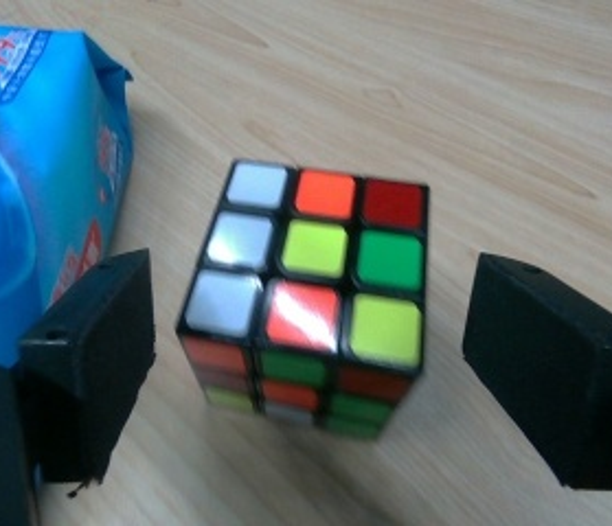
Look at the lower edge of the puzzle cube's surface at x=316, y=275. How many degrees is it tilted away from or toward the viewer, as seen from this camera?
Toward by 31 degrees.
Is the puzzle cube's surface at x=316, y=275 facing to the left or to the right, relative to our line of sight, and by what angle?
Right by 3 degrees.
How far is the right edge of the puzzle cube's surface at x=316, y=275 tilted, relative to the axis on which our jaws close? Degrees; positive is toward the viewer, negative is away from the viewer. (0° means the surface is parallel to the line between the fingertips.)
3
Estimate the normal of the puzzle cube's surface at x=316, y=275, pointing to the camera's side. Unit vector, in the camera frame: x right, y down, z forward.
[0.03, -0.54, -0.84]
